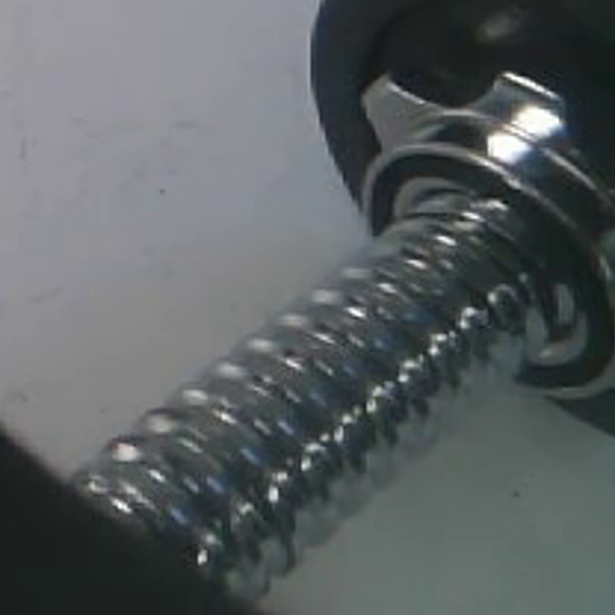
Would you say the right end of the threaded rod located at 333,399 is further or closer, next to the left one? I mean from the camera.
Further.
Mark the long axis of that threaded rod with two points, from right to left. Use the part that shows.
529,227 and 141,568
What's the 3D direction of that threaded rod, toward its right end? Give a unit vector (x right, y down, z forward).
(0.63, -0.55, 0.55)
